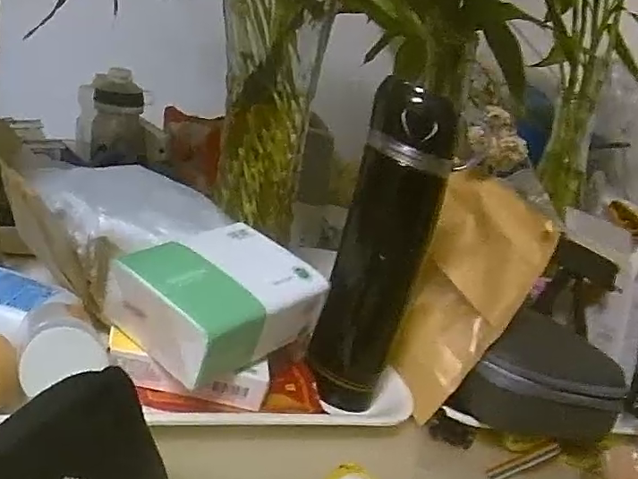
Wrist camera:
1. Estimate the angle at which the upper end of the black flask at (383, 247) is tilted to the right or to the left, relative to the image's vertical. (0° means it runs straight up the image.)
right by 17 degrees
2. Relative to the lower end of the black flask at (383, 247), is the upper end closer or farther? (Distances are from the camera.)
closer
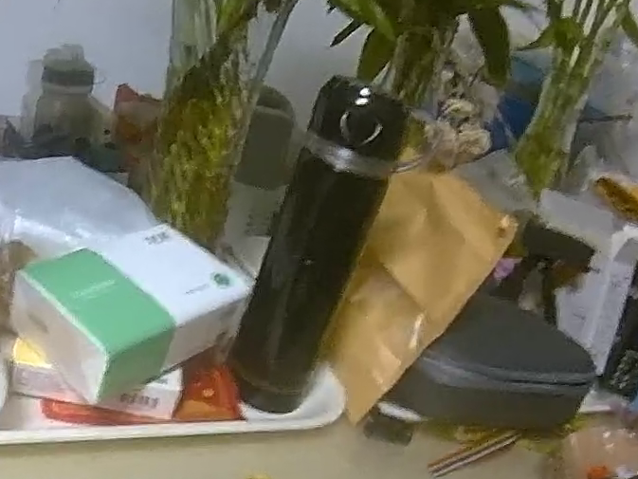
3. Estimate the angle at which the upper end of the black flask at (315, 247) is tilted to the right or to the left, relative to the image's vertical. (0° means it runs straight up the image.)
right by 21 degrees
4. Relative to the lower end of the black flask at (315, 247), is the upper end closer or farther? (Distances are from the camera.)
closer
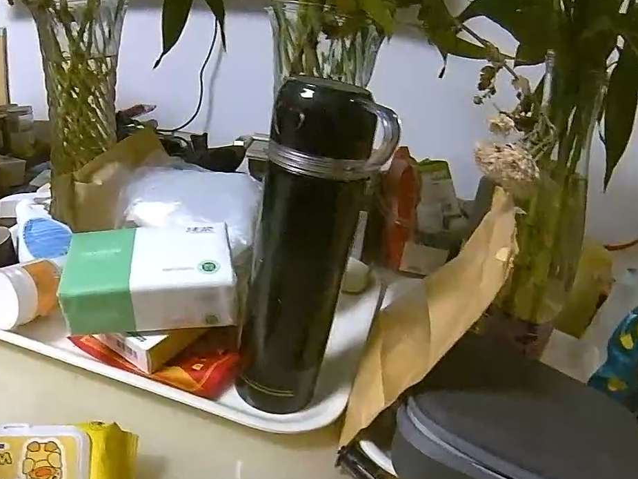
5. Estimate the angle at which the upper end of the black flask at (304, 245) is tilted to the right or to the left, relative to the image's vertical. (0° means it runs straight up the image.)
right by 13 degrees
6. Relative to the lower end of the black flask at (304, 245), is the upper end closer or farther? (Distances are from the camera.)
closer
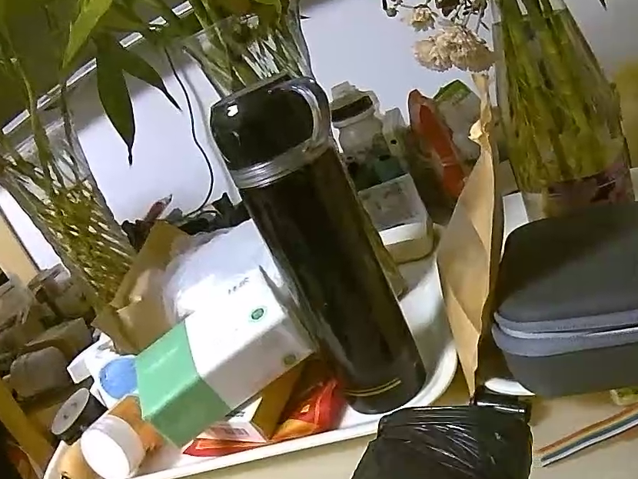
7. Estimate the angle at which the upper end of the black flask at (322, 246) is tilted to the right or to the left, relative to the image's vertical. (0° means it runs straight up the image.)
left by 25 degrees
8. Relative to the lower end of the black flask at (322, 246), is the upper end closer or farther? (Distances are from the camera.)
closer
